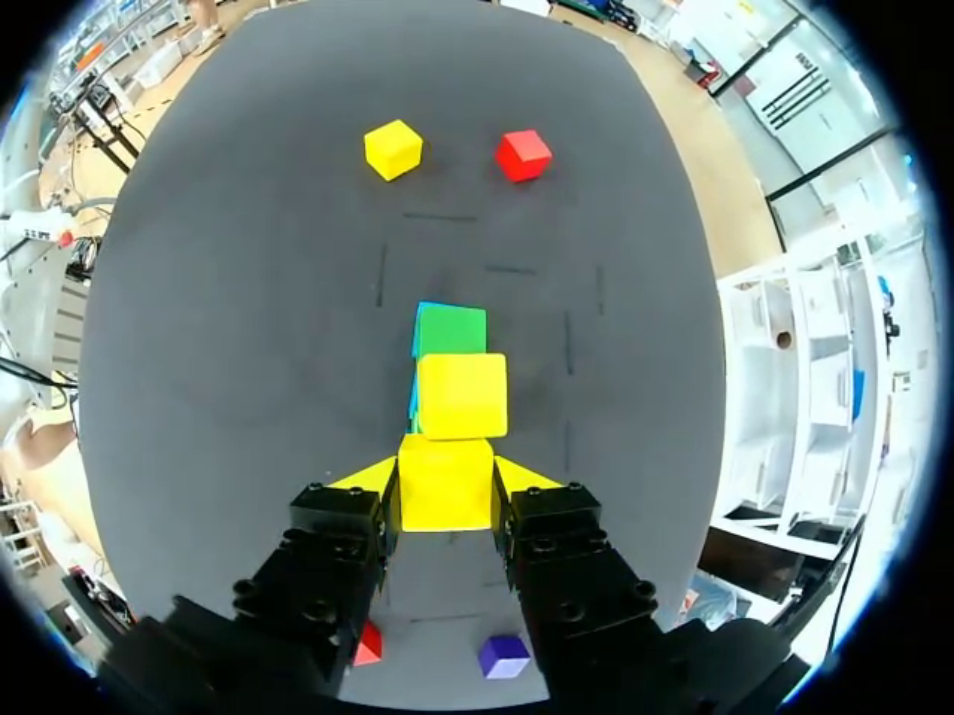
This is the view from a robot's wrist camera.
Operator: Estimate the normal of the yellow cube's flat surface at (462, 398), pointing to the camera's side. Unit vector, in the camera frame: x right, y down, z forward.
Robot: [0.21, -0.08, -0.98]
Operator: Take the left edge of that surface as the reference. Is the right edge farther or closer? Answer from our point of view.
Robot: Farther.
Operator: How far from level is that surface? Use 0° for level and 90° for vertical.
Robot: 2 degrees.
